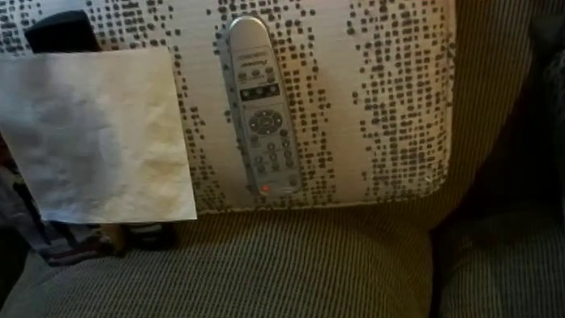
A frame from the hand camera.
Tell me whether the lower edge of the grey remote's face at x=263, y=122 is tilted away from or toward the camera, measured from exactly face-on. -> away
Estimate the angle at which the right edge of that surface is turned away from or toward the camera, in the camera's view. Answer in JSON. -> {"direction": "none", "degrees": 0}
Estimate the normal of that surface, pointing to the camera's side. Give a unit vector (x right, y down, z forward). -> x=0.02, y=0.43, z=-0.90
